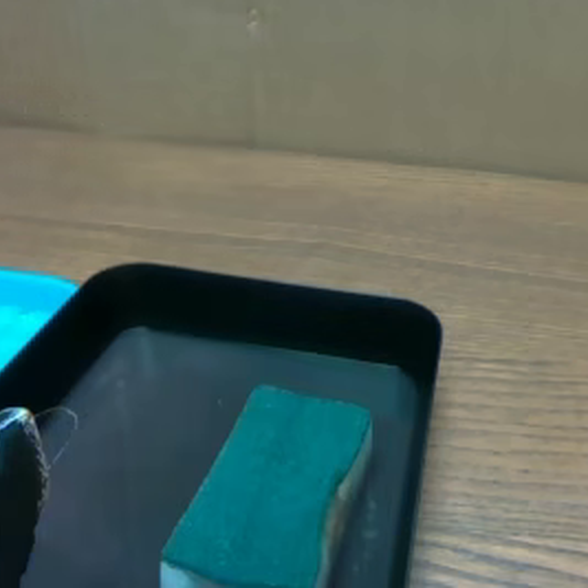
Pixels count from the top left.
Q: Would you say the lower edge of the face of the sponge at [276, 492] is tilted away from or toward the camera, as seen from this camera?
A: toward
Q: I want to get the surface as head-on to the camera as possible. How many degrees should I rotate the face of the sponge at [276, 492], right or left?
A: 0°
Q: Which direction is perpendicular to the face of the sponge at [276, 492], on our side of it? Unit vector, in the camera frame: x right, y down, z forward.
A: (0.02, -0.82, -0.58)
